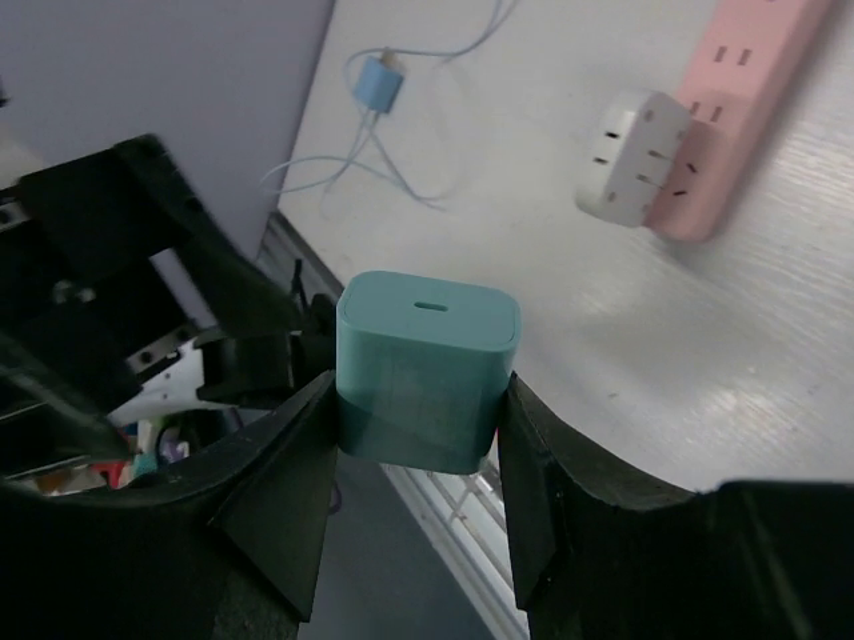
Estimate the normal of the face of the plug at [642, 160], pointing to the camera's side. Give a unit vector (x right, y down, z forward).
x=0.57, y=0.48, z=-0.67
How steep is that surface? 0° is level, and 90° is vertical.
88°
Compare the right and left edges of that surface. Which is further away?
The right edge
